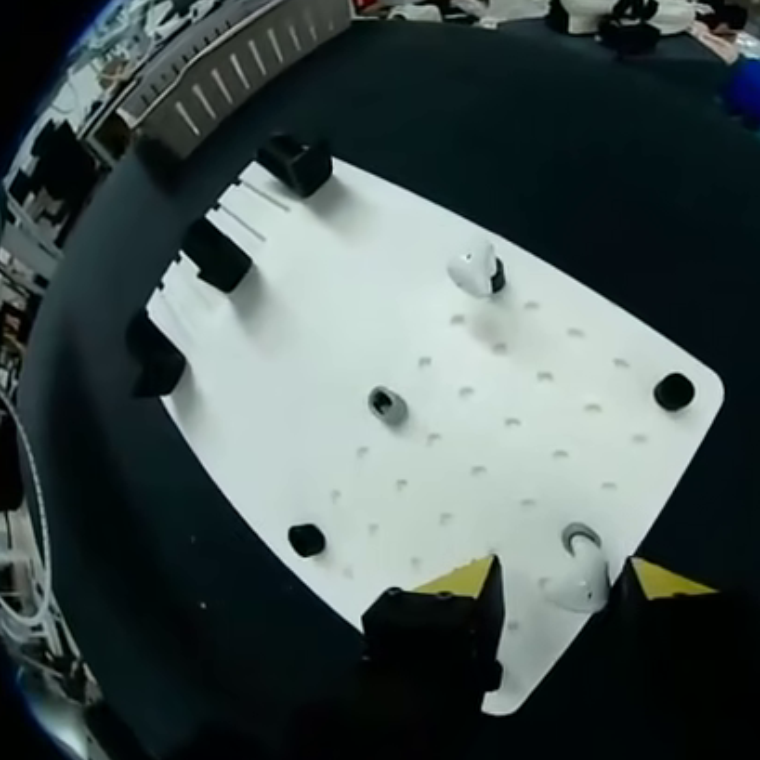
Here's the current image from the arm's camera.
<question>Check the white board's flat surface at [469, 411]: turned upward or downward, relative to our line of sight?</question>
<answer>Upward</answer>
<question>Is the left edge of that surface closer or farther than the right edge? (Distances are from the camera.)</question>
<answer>Farther</answer>
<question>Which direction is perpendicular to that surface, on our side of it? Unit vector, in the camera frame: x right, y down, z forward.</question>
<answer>x=-0.38, y=-0.25, z=-0.89</answer>
